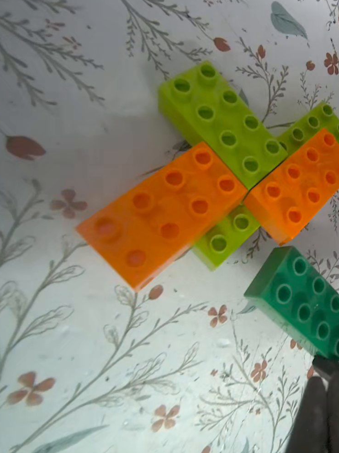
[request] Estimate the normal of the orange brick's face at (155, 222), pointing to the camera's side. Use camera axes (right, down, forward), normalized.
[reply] [0.06, -0.22, -0.97]
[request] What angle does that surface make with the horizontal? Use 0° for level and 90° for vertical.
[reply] 18 degrees.
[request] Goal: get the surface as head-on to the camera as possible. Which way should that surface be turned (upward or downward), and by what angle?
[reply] Turn it downward by 13 degrees.
